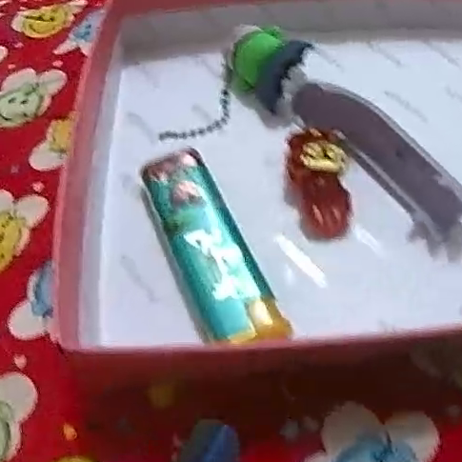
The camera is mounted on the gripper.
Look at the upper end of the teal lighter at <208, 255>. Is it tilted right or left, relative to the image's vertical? left
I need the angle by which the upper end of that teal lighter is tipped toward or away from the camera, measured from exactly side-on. 34 degrees away
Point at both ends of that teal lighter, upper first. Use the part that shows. <162, 155> and <257, 354>
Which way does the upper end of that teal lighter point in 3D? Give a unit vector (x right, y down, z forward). (-0.38, -0.74, 0.56)
